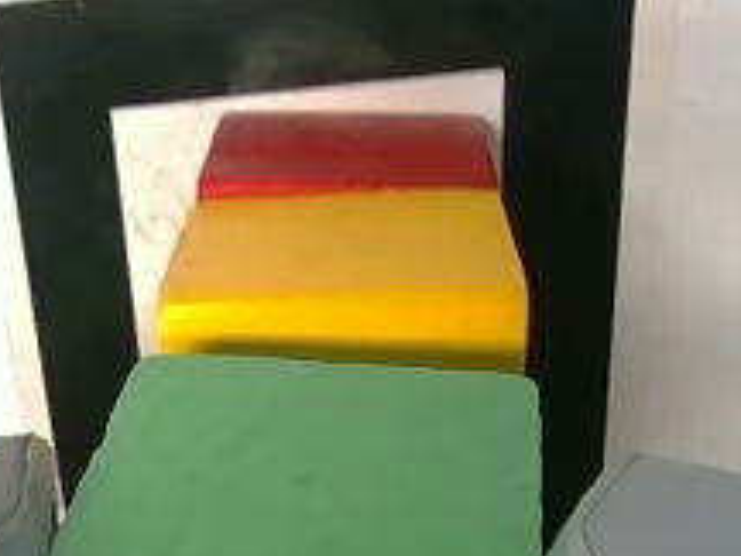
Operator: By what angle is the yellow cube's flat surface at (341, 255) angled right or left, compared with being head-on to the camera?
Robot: Left by 2°
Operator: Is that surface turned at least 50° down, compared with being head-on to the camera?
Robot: No
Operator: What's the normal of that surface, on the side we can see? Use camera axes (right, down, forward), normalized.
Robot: (0.00, -0.93, -0.36)
